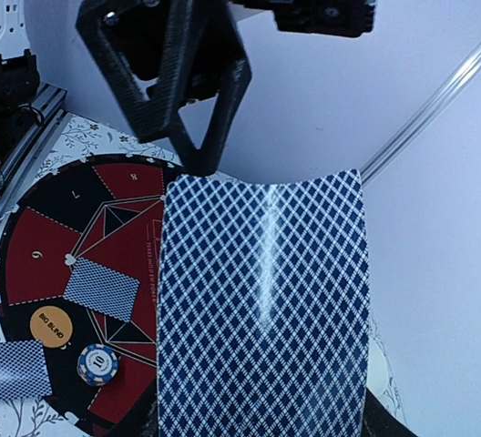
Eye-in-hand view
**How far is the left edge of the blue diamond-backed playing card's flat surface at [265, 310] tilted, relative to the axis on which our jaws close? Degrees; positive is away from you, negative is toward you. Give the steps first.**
Normal (right, down, forward): [-0.06, -0.40, -0.91]
Line between the fingertips: [1.00, -0.02, -0.04]
Result: 1

